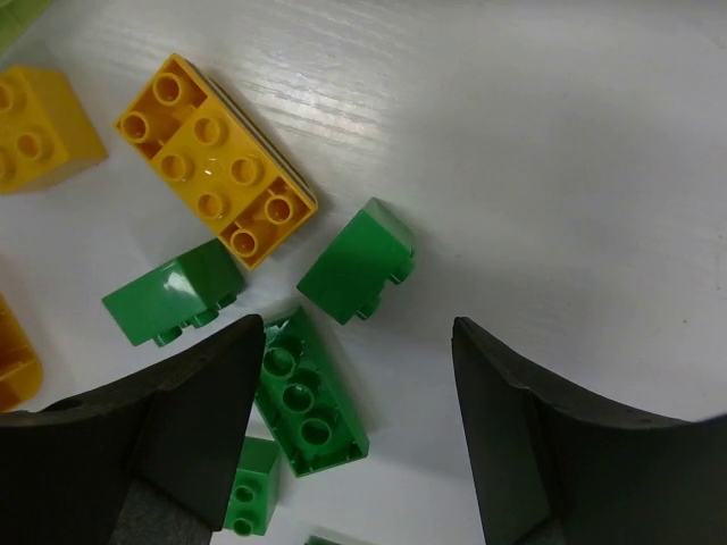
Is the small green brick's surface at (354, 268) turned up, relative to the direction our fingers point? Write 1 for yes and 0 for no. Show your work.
Normal (right, down, forward): [-0.12, 0.27, -0.96]
Fingers: [0.02, -0.77, 0.64]
Result: 1

